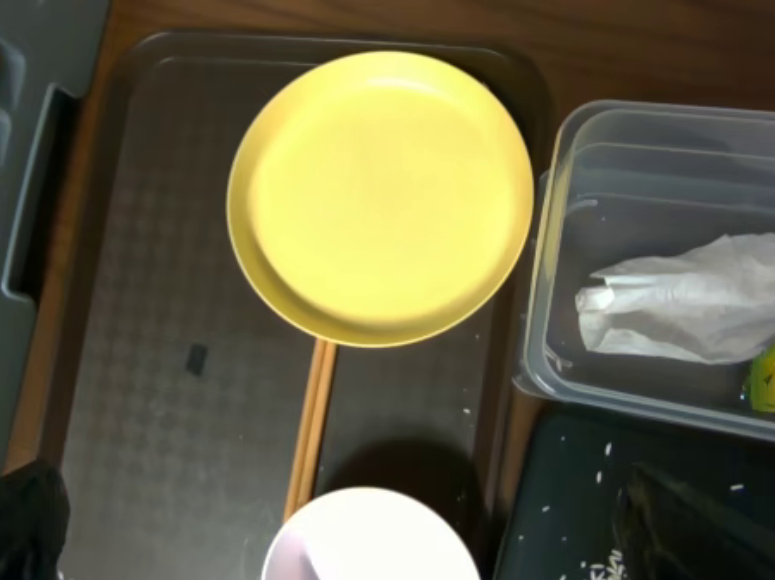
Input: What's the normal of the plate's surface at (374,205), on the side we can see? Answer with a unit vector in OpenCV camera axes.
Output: (-0.10, -0.12, -0.99)
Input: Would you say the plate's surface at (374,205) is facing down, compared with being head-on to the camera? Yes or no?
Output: No.
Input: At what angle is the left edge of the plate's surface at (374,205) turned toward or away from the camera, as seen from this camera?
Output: 7° away.
